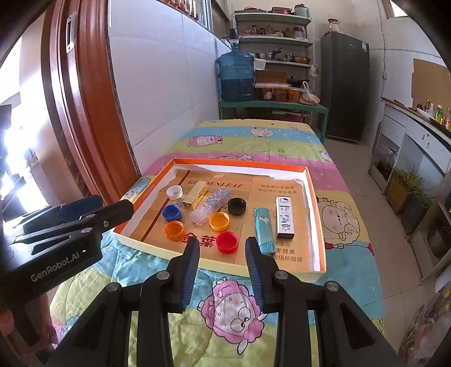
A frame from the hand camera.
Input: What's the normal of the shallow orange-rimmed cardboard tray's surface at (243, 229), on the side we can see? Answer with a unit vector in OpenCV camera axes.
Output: [-0.07, -0.80, -0.59]
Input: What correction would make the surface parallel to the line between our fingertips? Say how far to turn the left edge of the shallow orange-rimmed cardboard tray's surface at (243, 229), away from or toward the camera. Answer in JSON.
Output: {"turn": "toward", "degrees": 5}
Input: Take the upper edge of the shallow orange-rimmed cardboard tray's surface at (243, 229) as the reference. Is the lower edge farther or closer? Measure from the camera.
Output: closer
